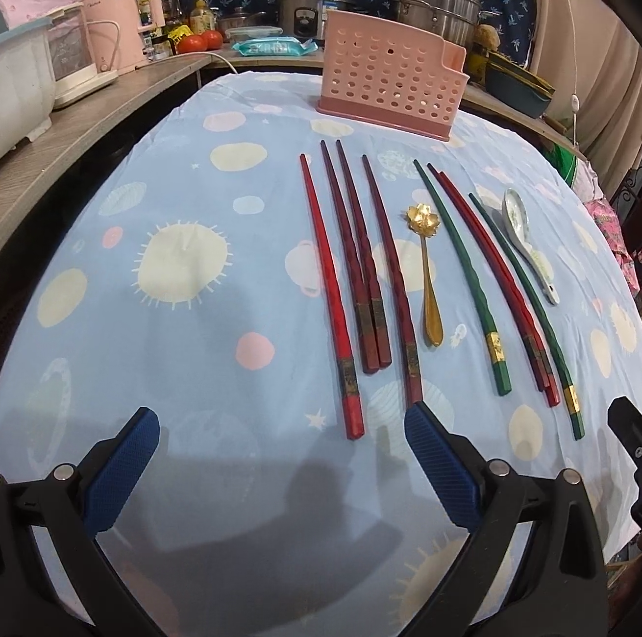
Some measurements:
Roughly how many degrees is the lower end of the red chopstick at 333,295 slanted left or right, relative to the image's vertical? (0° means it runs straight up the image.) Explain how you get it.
Ends: lower 357,439; upper 301,154
Result: 11 degrees right

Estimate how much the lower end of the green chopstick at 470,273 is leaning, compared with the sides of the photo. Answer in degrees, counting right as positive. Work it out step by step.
Ends: lower 505,394; upper 414,160
Result: 21

